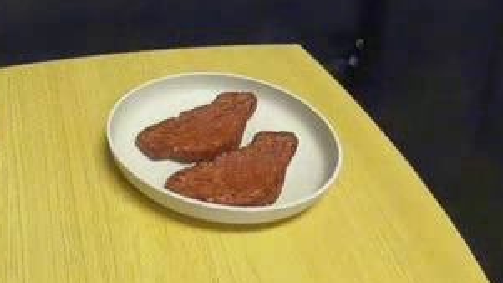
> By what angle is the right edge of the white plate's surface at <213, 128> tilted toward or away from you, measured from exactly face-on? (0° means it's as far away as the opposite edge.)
5° away
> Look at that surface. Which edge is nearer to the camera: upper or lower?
Lower
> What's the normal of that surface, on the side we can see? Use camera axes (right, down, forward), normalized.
(0.10, -0.78, -0.61)
